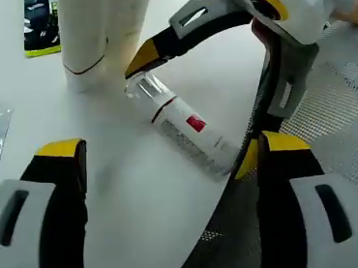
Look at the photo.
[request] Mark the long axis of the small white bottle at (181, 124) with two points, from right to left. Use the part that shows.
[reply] (232, 168) and (132, 77)
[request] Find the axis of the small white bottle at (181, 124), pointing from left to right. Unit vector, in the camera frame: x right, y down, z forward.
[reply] x=0.72, y=0.69, z=-0.05
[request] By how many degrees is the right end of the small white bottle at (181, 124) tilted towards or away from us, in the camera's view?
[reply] towards by 5°
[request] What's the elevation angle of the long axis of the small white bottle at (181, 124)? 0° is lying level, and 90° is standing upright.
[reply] 1°
